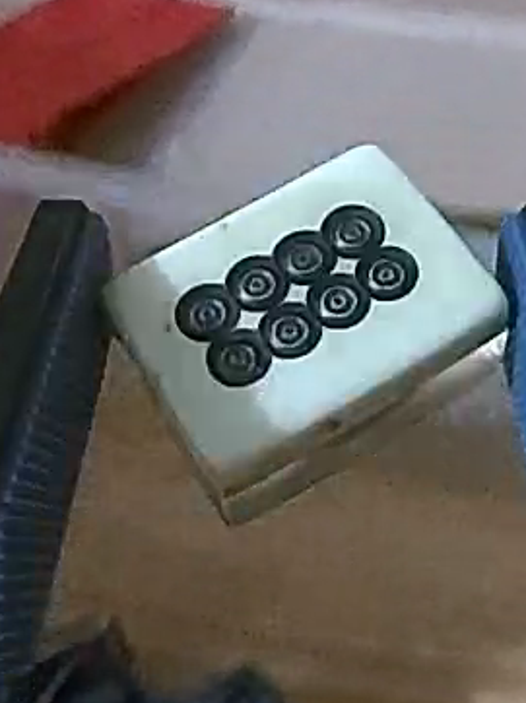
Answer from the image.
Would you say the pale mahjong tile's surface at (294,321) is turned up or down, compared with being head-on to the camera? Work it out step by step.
Normal (right, down, forward): [-0.13, -0.38, -0.92]
Result: Up.
